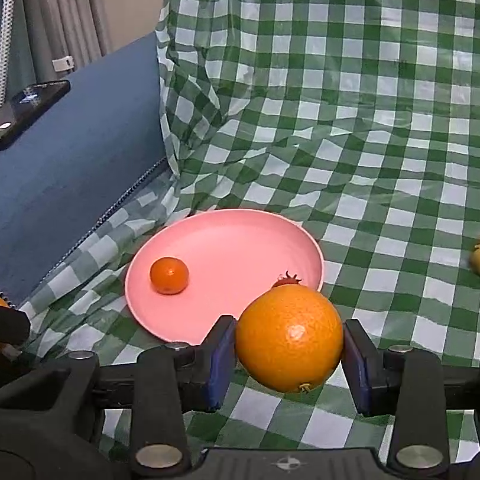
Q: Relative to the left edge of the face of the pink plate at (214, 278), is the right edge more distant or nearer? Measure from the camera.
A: nearer
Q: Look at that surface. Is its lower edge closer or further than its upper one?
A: closer
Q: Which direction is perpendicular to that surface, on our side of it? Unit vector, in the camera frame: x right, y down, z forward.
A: x=-0.10, y=-0.75, z=-0.66
